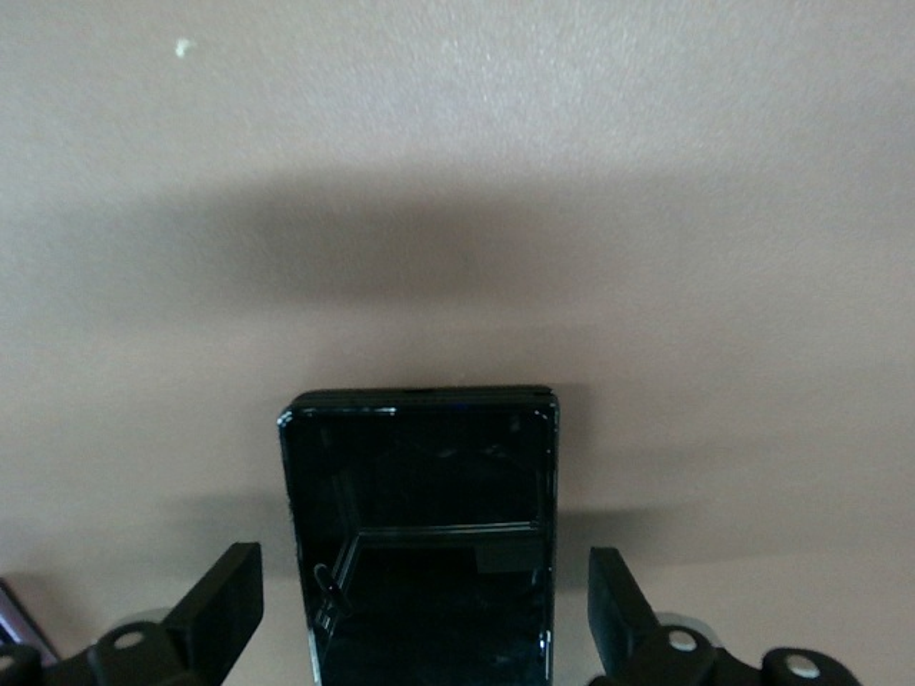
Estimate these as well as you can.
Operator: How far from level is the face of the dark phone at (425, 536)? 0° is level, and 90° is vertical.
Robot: 2°.
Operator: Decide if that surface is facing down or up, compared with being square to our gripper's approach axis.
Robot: Down.
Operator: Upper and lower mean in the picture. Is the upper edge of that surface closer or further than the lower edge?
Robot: Closer.
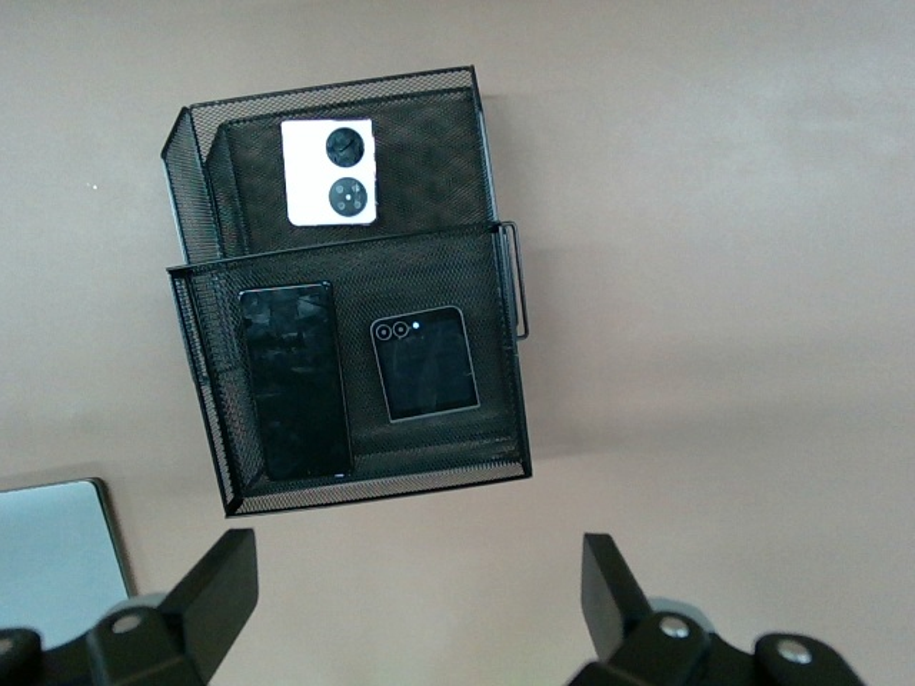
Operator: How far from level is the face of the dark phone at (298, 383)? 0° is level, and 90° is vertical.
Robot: 0°.
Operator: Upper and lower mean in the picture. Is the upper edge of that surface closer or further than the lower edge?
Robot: Closer.
